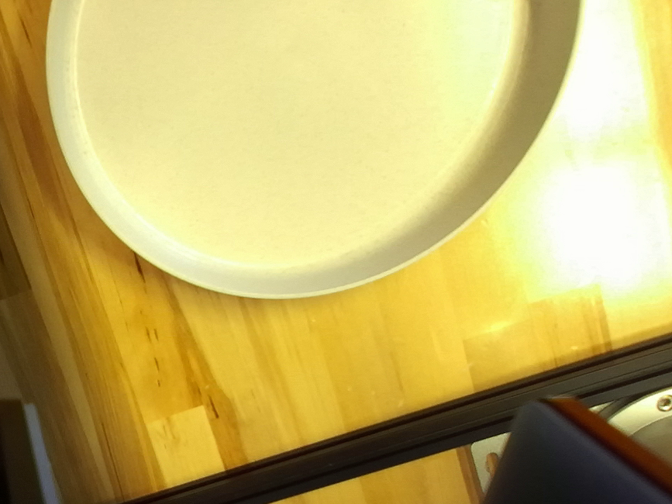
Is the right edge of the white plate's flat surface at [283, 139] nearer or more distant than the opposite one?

more distant

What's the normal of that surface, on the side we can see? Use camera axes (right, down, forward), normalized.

(0.30, 0.07, -0.95)

